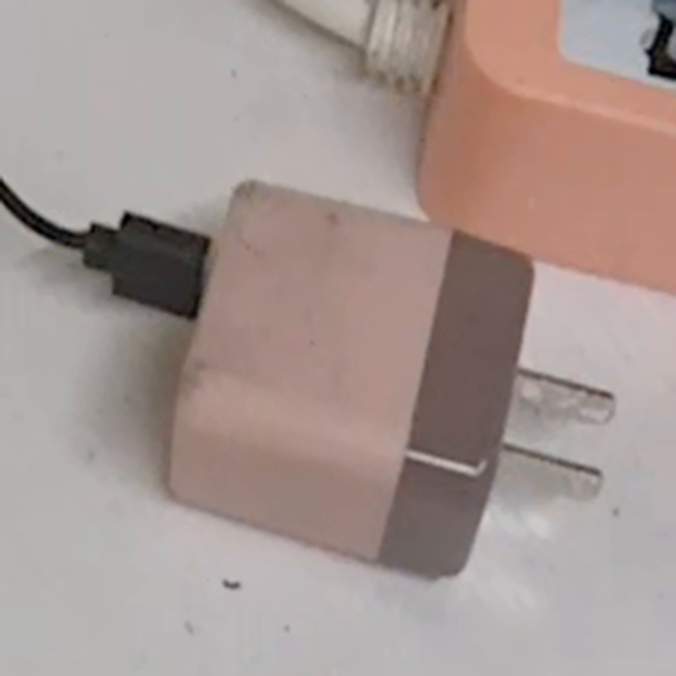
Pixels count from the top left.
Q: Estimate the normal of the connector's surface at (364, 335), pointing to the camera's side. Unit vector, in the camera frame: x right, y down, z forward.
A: x=0.11, y=-0.59, z=-0.80
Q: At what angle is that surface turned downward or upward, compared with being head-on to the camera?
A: upward by 36 deg
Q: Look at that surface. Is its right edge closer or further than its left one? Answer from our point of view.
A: further
